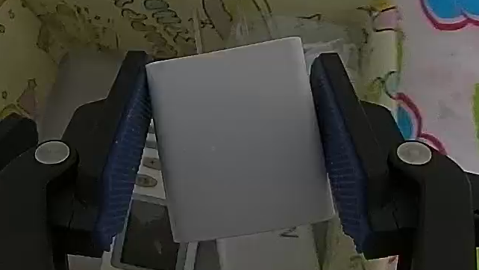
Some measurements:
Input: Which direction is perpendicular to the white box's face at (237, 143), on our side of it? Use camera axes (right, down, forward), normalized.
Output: [-0.14, 0.06, -0.99]
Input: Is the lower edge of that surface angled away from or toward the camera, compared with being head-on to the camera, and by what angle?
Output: Away by 4°.
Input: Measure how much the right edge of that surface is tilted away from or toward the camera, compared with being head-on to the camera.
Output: Toward by 8°.
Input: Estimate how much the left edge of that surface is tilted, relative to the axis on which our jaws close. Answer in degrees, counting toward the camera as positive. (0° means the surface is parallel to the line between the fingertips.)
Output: -9
